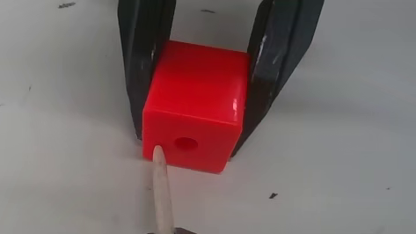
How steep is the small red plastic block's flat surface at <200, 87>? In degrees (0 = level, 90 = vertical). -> 2°
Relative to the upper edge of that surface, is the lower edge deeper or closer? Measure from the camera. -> Closer
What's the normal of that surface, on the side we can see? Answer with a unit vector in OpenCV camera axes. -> x=0.12, y=-0.59, z=-0.80
